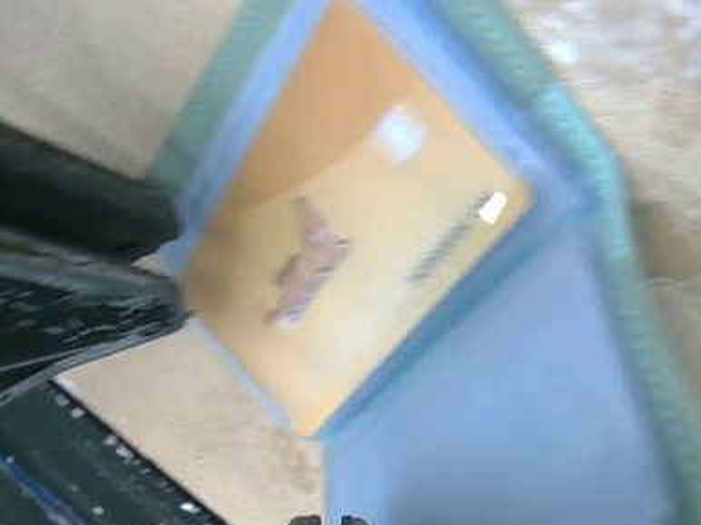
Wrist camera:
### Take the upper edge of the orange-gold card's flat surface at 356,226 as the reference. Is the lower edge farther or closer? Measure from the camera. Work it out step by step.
Normal (right, down, forward): [-0.55, 0.22, -0.80]
Result: Farther.

